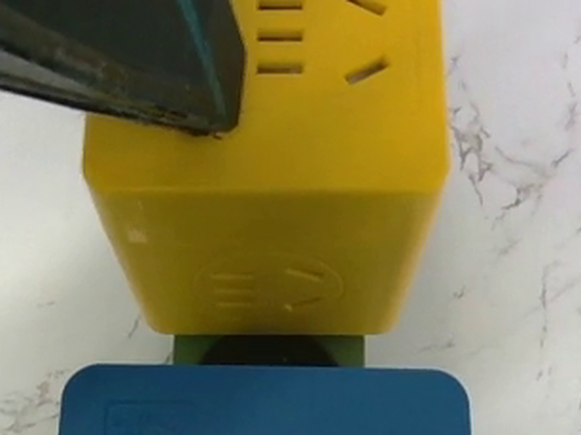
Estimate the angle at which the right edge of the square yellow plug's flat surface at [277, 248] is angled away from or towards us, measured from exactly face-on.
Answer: 1 deg towards us
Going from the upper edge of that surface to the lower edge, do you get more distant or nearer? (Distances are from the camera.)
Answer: more distant
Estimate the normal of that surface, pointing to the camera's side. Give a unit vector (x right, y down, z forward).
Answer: x=0.00, y=0.79, z=-0.61
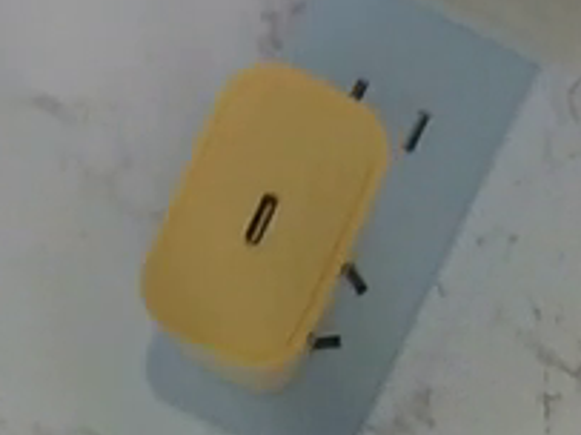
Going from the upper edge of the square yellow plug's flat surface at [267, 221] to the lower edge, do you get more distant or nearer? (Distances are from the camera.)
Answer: nearer
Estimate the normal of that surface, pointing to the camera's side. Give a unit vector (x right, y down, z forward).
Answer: x=0.00, y=-0.23, z=-0.97
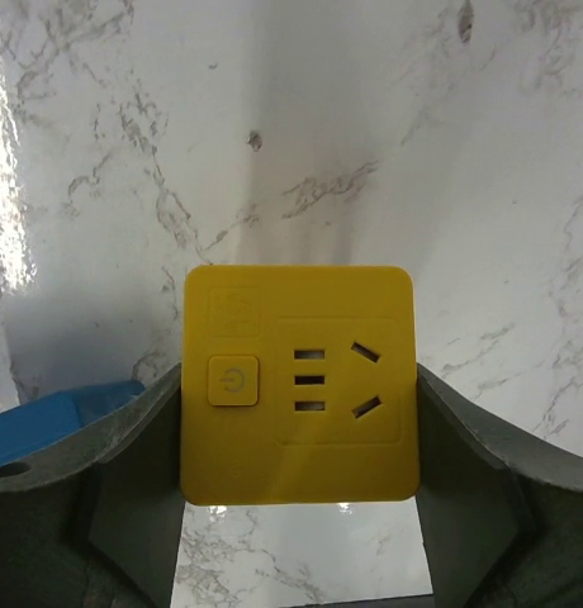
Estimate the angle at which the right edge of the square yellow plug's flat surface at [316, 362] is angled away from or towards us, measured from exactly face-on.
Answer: 5 deg away from us
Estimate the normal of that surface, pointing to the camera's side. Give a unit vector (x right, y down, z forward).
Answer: x=0.03, y=-0.12, z=-0.99
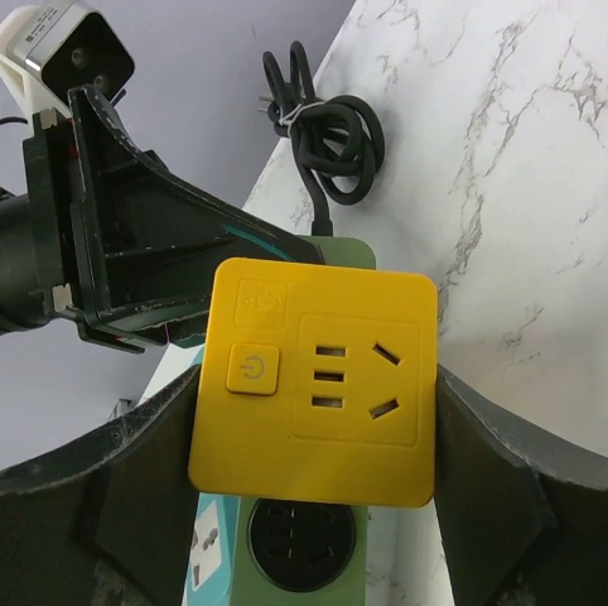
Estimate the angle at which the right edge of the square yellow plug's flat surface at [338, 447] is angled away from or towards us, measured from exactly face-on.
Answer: 4 deg away from us
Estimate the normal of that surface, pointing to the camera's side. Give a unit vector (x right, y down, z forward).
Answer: x=0.01, y=-0.24, z=-0.97
